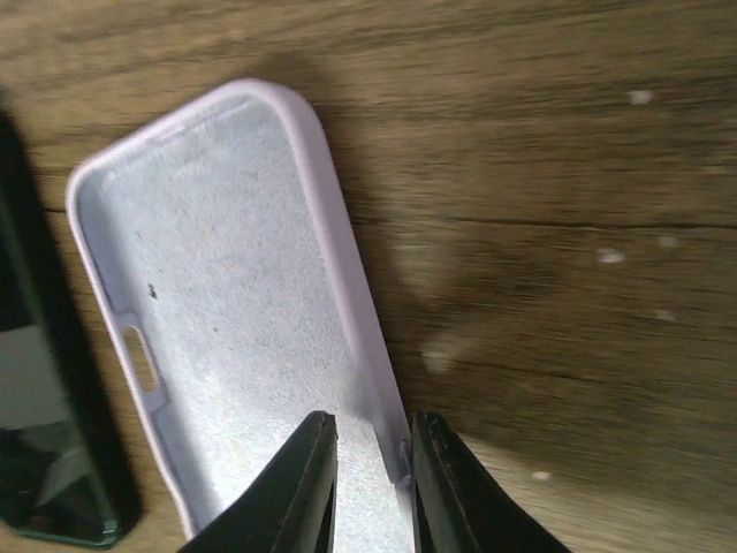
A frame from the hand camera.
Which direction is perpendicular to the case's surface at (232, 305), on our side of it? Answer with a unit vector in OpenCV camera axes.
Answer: [-0.41, 0.25, -0.88]
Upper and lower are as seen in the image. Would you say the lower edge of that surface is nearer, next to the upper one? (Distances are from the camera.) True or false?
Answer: false
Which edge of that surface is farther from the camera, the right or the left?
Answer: left
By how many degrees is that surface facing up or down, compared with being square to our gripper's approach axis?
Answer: 9° up
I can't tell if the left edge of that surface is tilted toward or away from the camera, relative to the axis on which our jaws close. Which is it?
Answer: away
